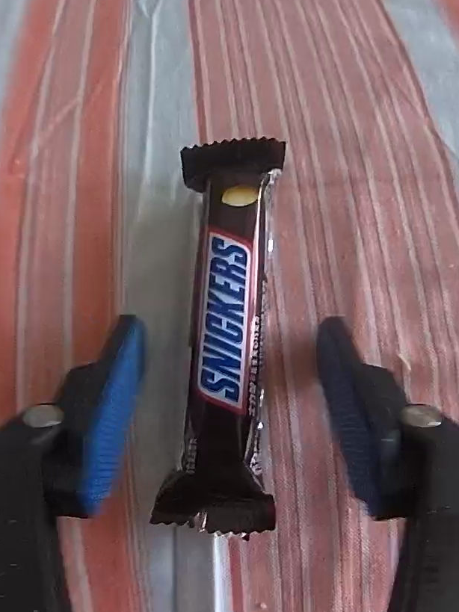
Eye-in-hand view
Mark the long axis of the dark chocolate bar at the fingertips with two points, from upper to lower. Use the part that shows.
234,137 and 220,533
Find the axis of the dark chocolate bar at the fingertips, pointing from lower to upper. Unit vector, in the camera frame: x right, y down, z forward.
(0.04, -0.98, 0.19)
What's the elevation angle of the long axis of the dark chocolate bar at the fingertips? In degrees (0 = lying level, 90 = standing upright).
1°
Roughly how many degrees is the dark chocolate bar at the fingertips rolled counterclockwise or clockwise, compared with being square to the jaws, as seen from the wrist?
clockwise by 3°
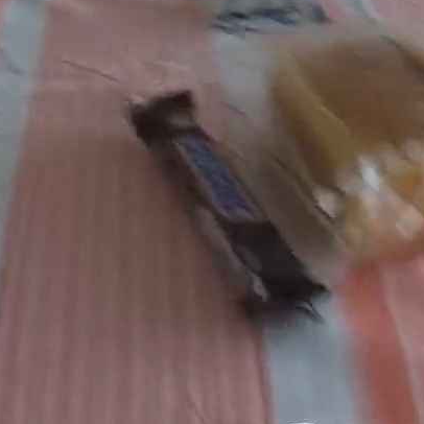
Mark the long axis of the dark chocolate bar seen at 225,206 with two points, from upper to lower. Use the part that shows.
150,94 and 296,320
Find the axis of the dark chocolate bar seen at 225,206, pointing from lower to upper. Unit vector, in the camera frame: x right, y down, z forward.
(-0.43, -0.68, 0.60)
